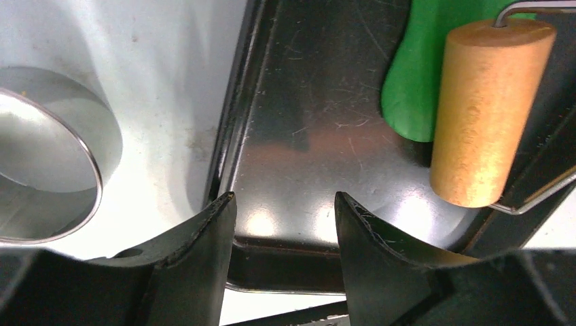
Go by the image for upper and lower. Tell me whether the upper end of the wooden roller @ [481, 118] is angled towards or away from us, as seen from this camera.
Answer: Towards
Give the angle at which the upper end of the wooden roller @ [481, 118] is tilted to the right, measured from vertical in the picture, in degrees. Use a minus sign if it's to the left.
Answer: 17
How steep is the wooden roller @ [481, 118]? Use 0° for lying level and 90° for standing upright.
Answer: 6 deg
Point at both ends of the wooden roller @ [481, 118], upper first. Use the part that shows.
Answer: [512, 19] and [455, 203]
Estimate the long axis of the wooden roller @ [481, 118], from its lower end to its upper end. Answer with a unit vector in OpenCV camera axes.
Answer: x=-0.13, y=-0.79, z=-0.60
